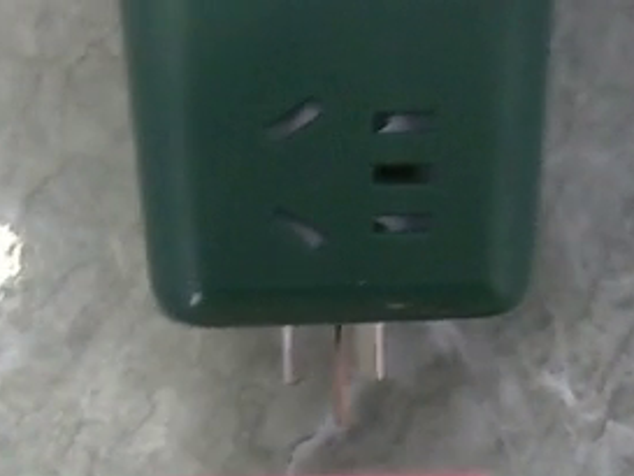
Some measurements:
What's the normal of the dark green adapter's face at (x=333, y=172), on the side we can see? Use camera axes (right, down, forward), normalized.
(0.01, 0.14, -0.99)

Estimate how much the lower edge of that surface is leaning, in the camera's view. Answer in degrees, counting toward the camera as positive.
-4

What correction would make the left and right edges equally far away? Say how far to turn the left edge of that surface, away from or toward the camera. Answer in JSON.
{"turn": "away", "degrees": 2}

